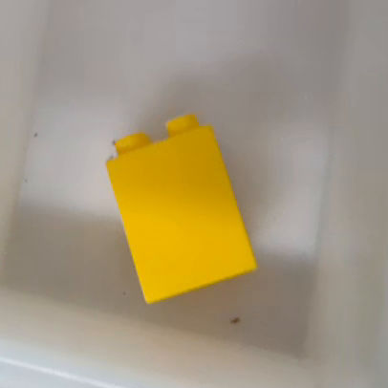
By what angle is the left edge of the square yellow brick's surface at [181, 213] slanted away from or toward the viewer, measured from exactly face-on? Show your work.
Normal (right, down, forward): [-0.03, 0.03, -1.00]
Result: away from the viewer by 3 degrees
